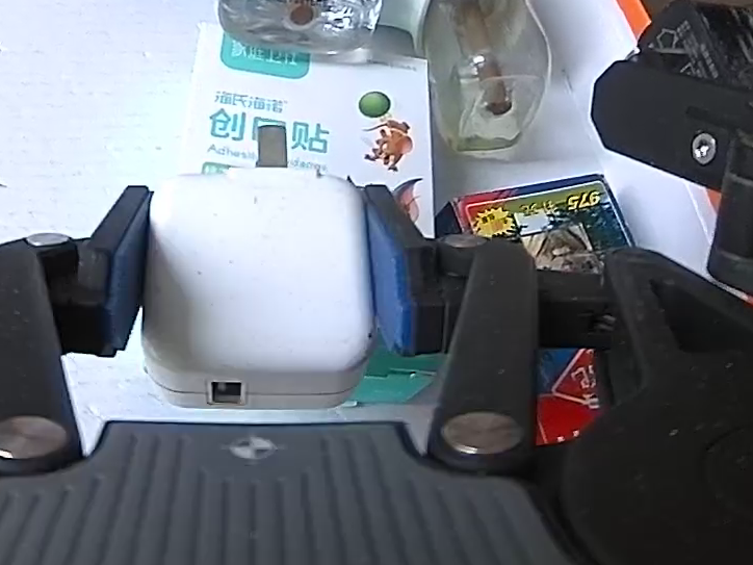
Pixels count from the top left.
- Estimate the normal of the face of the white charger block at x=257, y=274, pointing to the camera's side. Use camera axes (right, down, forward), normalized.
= (0.13, -0.32, -0.94)
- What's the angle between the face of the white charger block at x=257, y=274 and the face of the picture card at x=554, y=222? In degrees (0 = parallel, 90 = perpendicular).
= 10°
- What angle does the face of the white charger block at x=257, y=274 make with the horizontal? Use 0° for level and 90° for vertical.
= 10°
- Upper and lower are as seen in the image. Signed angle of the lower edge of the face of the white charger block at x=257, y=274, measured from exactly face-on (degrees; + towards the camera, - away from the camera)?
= 19
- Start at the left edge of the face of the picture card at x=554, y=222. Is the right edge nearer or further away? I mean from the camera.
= further away
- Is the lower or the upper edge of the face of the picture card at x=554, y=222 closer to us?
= the lower edge
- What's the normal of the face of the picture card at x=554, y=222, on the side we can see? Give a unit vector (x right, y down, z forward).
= (0.29, -0.39, -0.88)
